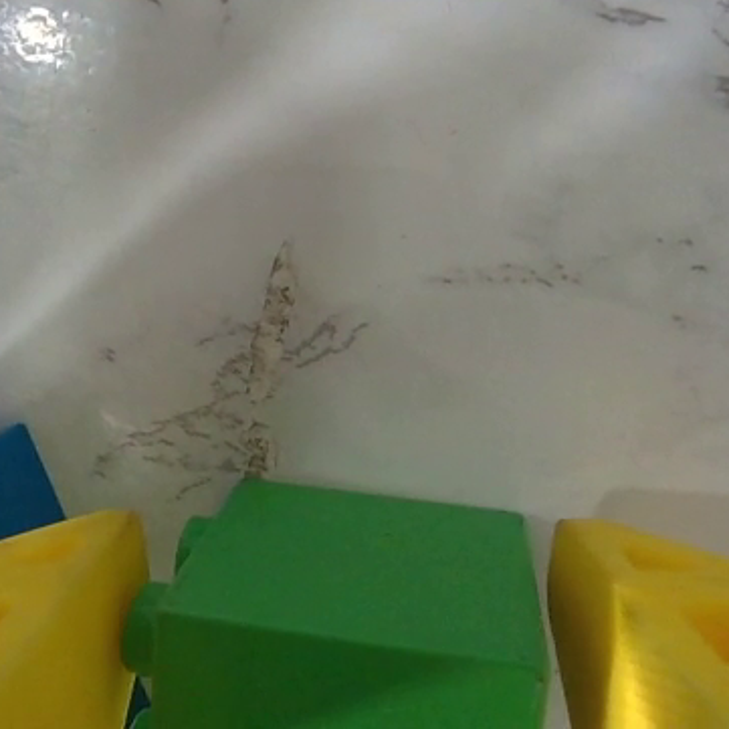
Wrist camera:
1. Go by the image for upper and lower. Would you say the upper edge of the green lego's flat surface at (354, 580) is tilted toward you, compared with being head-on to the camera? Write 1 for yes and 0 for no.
0
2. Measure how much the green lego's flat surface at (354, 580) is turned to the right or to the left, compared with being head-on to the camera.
Right by 8 degrees.
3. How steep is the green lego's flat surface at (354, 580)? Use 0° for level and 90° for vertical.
89 degrees.
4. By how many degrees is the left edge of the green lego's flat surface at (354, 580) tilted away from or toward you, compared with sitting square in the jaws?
Toward by 4 degrees.
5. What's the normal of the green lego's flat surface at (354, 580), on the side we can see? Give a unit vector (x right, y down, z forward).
(0.07, -0.95, -0.29)
